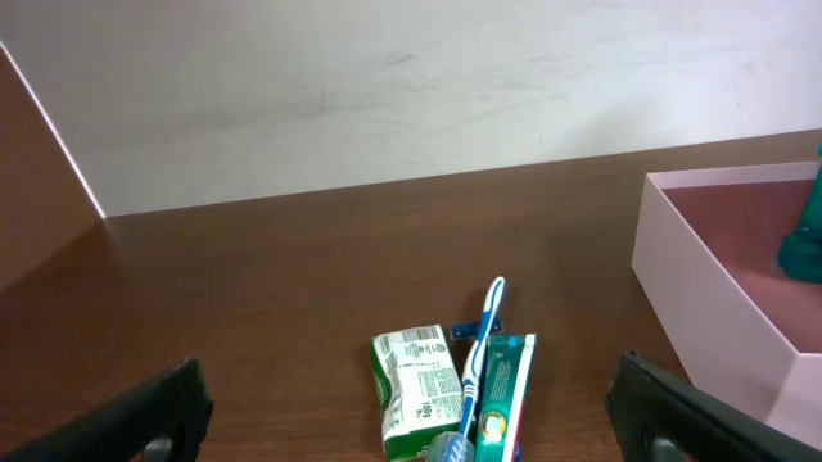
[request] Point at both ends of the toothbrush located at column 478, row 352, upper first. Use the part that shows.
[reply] column 497, row 276 and column 458, row 434
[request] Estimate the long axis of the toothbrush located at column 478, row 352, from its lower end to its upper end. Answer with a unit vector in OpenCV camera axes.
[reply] [0.31, -0.49, 0.82]
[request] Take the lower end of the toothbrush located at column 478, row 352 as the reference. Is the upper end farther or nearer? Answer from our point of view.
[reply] Farther.
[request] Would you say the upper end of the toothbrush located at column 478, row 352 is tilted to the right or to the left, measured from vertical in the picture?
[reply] Right.
